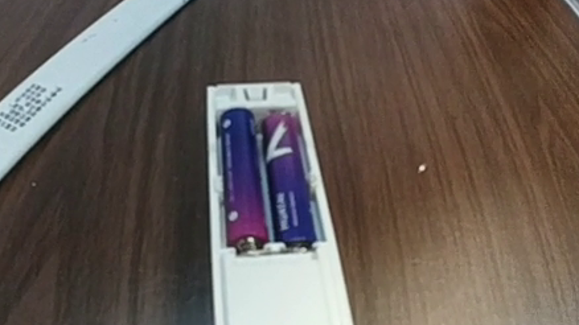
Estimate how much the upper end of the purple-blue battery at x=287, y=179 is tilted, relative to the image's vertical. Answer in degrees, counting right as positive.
-6
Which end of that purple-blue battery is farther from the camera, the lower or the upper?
Upper.
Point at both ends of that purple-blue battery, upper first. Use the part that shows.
x=279, y=113 and x=294, y=245
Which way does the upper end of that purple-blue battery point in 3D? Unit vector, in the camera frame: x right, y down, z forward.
[-0.10, -0.77, 0.63]
